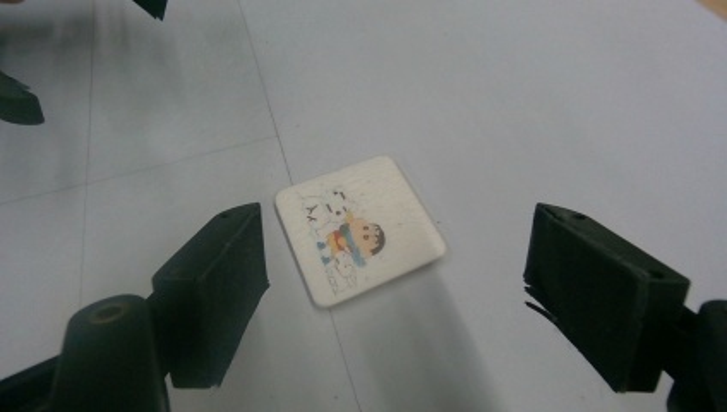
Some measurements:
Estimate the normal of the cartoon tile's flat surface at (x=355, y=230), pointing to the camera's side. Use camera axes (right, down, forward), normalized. [-0.04, -0.52, -0.85]
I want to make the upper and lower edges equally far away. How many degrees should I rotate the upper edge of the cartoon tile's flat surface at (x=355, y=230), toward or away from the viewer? turn it 28 degrees toward the viewer
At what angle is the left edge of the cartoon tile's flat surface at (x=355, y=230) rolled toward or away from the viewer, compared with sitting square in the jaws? 3 degrees away from the viewer
